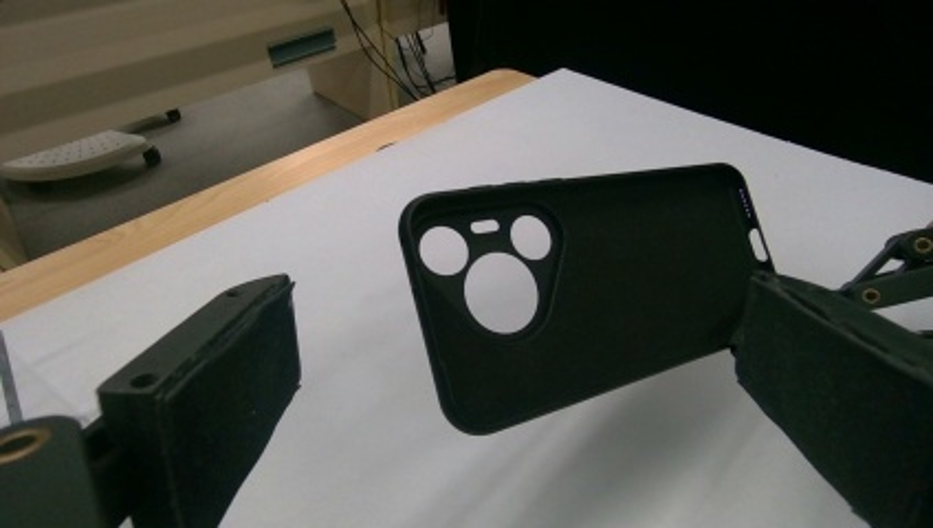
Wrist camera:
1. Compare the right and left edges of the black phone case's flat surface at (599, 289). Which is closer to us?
left
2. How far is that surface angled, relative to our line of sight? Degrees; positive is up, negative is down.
16
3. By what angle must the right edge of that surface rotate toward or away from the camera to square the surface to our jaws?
turn it 22° toward the camera
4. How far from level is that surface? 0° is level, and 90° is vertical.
38°
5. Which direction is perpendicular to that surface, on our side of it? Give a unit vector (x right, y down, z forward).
(0.38, -0.26, -0.89)
